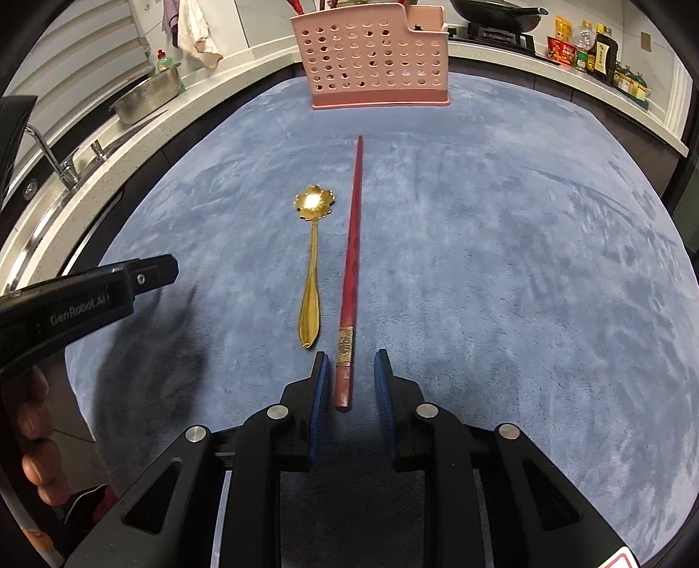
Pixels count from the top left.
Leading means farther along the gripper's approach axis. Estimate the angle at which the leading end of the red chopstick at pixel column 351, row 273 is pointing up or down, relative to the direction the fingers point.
43 deg up
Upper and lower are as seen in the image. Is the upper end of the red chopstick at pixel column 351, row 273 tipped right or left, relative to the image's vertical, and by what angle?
4 deg right
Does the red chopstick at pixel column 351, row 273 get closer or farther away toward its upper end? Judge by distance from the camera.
Farther away
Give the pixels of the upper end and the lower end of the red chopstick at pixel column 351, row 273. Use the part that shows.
column 360, row 135 and column 342, row 411
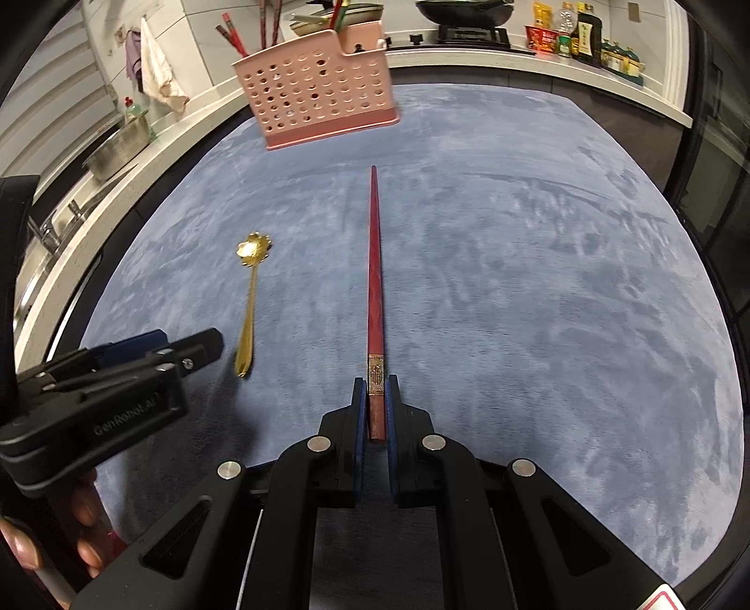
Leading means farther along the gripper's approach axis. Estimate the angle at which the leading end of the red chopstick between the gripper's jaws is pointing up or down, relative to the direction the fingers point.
38 deg up
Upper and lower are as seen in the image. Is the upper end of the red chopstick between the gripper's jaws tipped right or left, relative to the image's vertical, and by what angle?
1 deg left
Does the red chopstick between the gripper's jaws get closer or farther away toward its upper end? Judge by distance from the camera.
Farther away
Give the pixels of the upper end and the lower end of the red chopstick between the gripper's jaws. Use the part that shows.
column 373, row 165 and column 377, row 442
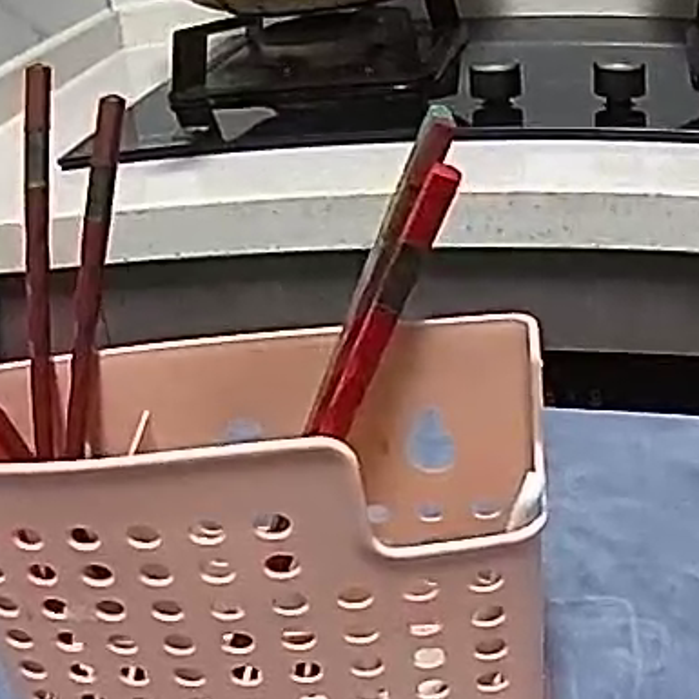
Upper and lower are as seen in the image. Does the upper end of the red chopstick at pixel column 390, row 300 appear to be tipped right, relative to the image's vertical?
Yep
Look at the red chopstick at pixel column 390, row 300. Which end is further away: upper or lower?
Lower
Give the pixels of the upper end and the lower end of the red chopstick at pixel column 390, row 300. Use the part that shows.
column 450, row 164 and column 331, row 439
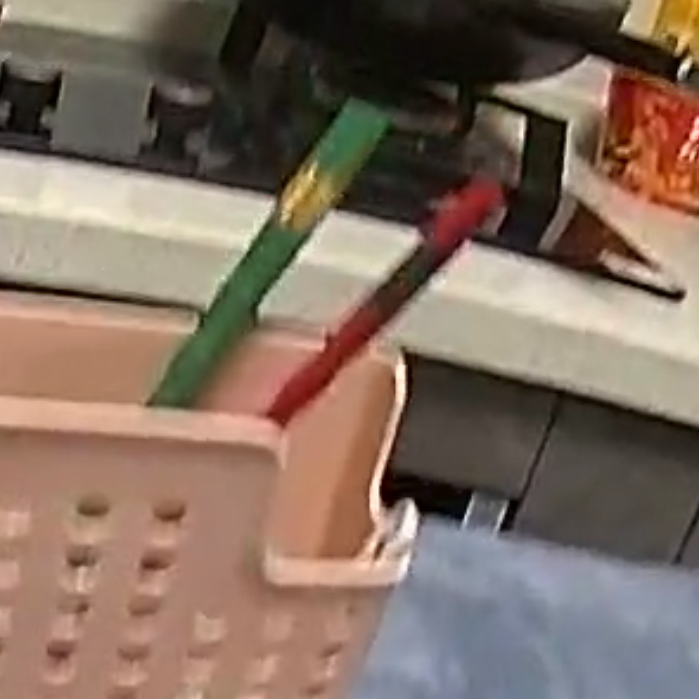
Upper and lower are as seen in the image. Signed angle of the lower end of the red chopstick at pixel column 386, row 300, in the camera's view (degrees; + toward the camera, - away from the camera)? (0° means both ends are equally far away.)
-11
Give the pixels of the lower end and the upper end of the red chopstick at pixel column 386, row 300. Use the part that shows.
column 272, row 424 and column 500, row 178
